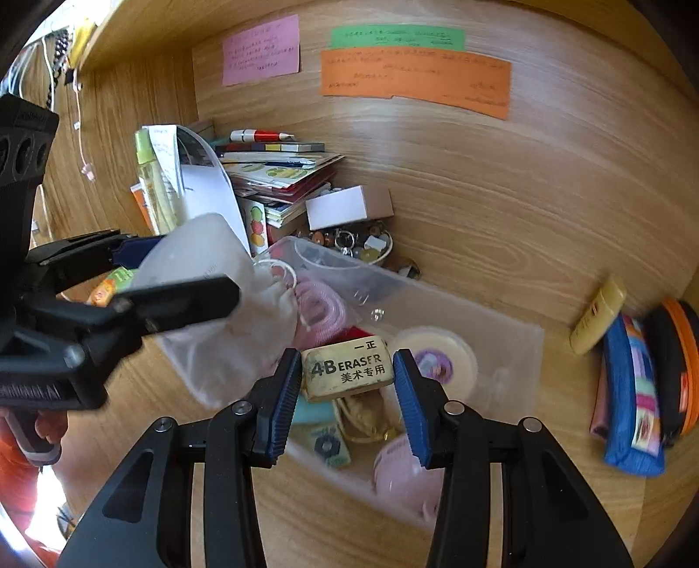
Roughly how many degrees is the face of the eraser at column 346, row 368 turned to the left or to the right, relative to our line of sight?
2° right
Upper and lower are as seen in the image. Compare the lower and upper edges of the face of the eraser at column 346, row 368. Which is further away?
Upper
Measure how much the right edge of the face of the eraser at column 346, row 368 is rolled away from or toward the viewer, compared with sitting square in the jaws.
1° away
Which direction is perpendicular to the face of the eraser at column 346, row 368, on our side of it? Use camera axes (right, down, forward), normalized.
x=0.03, y=-0.61, z=-0.79
